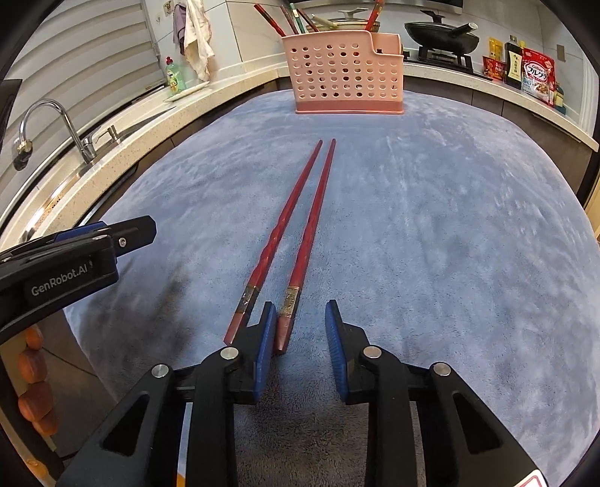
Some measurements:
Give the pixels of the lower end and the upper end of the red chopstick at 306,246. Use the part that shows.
277,353 and 334,138
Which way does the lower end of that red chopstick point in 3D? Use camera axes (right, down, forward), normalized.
(-0.22, 0.75, -0.62)
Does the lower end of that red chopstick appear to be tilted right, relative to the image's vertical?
No
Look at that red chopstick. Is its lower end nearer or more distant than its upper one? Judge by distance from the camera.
Nearer
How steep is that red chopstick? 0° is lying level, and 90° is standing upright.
1°
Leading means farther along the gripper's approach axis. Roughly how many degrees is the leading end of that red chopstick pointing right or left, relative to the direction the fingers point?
Right by 15°
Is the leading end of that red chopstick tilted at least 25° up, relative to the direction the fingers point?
Yes
